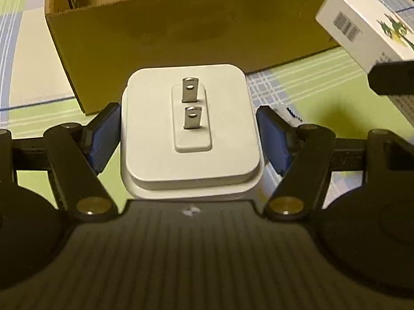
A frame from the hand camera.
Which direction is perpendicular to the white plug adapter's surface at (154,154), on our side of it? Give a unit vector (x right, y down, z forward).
(0.04, -0.36, -0.93)
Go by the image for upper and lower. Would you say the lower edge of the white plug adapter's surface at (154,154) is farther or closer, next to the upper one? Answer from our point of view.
Closer.
